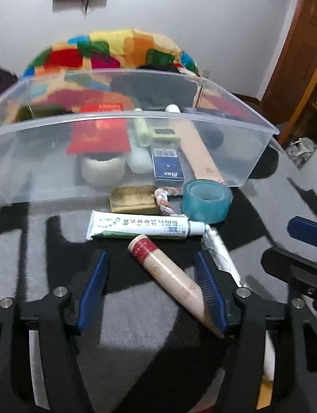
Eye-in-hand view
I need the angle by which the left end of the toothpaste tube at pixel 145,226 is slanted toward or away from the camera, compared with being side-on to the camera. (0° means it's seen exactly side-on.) 0 degrees.
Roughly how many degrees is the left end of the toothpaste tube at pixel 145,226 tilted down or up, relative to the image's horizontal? 2 degrees up.
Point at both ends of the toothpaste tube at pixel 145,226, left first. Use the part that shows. 86,223 and 204,228
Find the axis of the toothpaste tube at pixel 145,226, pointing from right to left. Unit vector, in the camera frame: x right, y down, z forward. (-1.00, -0.04, -0.06)
